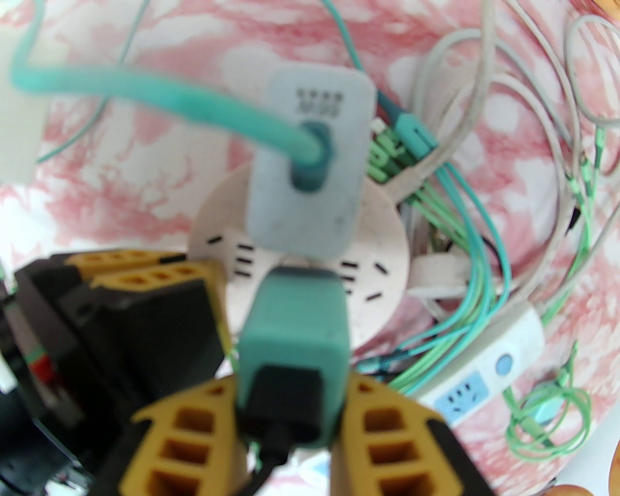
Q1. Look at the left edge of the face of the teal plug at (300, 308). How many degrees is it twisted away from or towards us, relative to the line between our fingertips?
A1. 6 degrees towards us

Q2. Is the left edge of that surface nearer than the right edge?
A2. yes

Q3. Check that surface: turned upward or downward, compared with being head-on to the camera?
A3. upward

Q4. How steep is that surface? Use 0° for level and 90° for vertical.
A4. 90 degrees

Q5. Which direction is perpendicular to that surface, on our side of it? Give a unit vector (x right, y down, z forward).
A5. x=0.11, y=-0.96, z=-0.26

